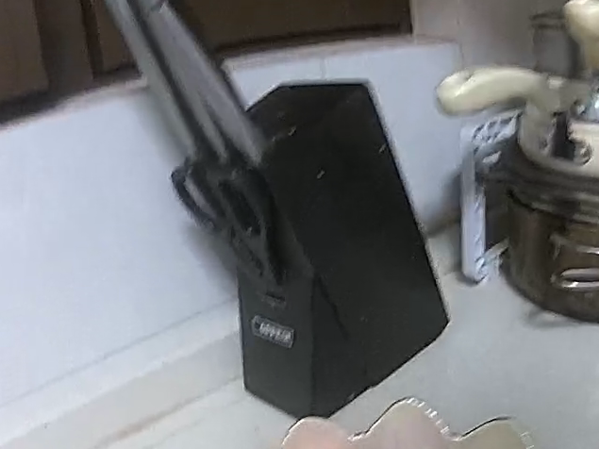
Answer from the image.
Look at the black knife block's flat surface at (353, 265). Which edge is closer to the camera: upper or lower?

Upper.

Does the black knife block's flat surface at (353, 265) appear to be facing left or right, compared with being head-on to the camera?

Right.

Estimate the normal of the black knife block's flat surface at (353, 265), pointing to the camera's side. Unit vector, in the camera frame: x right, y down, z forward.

(0.66, 0.18, -0.73)

